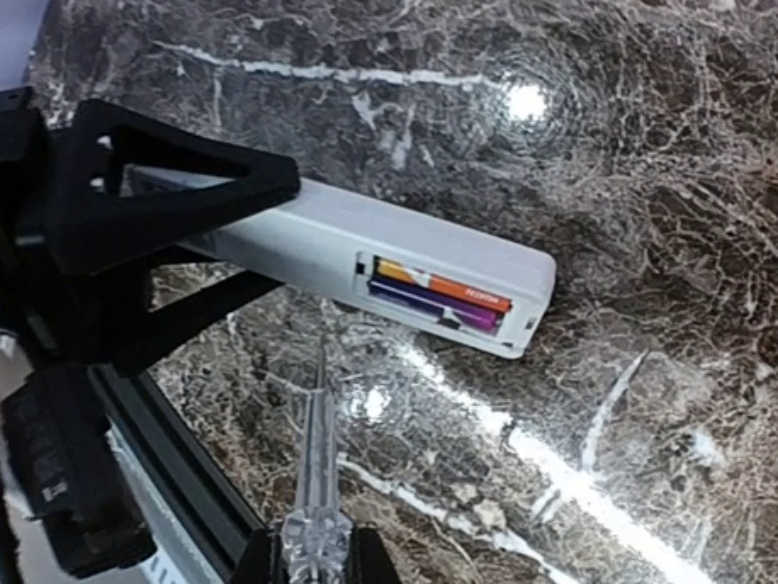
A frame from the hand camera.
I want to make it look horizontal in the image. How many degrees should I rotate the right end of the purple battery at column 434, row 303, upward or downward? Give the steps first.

Ends: right column 499, row 324; left column 369, row 282
Result: turn it 18° upward

